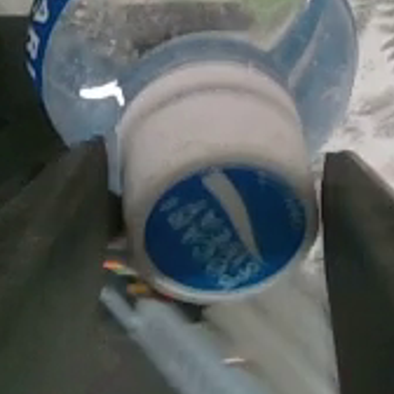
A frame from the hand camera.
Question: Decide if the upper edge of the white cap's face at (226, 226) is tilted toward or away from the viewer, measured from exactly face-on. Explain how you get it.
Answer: Normal (right, down, forward): [0.01, 0.56, -0.83]
Result: toward

